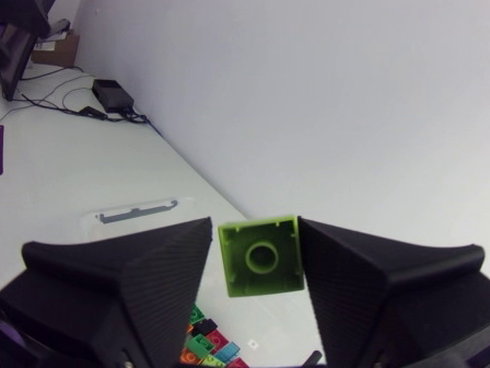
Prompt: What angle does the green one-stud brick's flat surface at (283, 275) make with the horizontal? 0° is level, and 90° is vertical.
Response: 64°

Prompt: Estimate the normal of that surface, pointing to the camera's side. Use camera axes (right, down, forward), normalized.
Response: x=-0.08, y=0.02, z=-1.00

